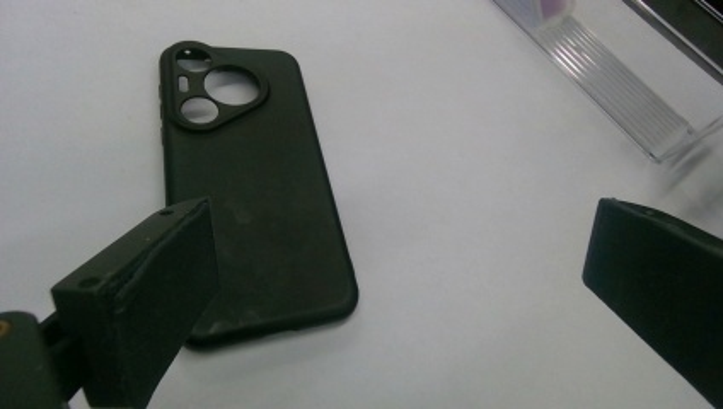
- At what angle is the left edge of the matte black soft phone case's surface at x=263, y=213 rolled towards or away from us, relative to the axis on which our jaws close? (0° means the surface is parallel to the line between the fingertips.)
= 17° towards.
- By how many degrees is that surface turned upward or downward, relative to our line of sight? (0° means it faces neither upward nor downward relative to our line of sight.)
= 26° up.
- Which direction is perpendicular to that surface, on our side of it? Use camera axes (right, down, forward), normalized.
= [0.29, -0.46, -0.84]
